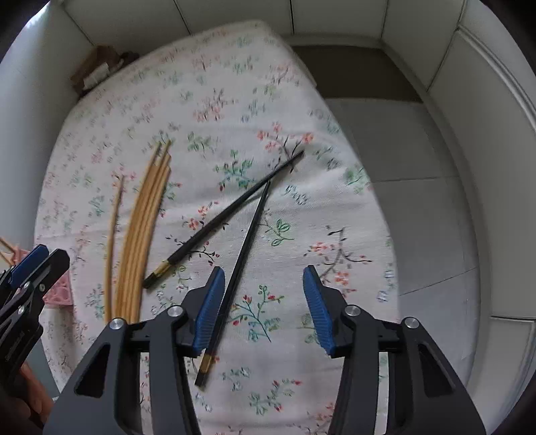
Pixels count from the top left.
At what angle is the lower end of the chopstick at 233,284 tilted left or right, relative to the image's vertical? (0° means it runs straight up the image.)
19° left
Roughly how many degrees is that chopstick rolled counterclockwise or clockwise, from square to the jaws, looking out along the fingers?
21° clockwise
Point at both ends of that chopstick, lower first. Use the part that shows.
199,386 and 270,180
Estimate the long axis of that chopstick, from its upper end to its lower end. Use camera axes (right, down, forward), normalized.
(-0.32, 0.93, -0.20)
